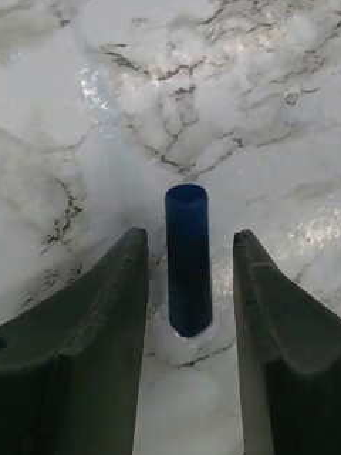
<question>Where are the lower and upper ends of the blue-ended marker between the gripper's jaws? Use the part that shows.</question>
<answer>(192, 336) and (184, 185)</answer>
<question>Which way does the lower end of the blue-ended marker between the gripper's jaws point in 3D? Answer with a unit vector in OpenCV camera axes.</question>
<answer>[0.06, 0.91, 0.41]</answer>
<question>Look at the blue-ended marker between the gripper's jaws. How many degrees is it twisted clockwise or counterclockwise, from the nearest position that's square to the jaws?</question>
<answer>CCW by 2°</answer>
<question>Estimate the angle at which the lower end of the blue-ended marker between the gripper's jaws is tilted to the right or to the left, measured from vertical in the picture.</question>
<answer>Right by 3°</answer>
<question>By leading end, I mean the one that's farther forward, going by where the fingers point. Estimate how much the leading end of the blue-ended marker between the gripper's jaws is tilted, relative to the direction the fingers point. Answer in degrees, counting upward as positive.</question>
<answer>59</answer>
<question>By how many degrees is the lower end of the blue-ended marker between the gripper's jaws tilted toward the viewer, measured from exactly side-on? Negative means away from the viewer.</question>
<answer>-28</answer>
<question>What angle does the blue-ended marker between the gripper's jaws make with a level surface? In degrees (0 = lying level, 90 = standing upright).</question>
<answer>18°</answer>
